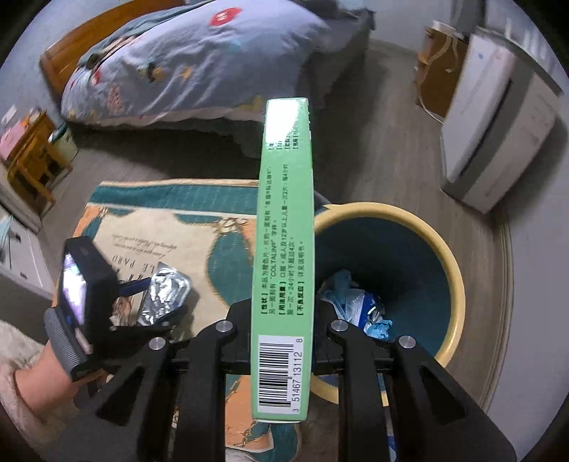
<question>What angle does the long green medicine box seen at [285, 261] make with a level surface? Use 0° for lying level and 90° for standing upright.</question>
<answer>12°</answer>
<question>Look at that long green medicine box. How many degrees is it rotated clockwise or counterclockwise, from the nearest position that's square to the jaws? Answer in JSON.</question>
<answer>{"direction": "CW", "degrees": 1}</answer>
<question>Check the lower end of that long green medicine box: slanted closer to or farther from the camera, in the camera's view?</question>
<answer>closer</answer>
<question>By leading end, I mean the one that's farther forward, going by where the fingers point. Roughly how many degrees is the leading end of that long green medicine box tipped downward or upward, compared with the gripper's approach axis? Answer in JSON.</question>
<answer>{"direction": "up", "degrees": 59}</answer>
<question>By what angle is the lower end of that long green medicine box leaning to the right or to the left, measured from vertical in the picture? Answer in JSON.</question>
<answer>{"direction": "left", "degrees": 1}</answer>
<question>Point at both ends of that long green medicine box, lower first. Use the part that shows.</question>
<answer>[281, 422] and [287, 97]</answer>
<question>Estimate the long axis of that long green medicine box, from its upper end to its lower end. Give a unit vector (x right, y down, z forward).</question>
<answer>x=-0.02, y=0.96, z=-0.29</answer>
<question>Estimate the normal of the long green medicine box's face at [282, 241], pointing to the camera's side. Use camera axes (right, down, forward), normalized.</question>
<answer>x=-0.08, y=-0.28, z=-0.96</answer>
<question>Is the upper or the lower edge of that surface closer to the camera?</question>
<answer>lower</answer>
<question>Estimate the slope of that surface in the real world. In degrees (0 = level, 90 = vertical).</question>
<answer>12°</answer>
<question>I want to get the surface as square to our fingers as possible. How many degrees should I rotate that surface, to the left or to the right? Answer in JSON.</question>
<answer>{"turn": "right", "degrees": 6}</answer>
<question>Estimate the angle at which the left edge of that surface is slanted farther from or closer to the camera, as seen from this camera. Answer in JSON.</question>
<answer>{"direction": "farther", "degrees": 5}</answer>
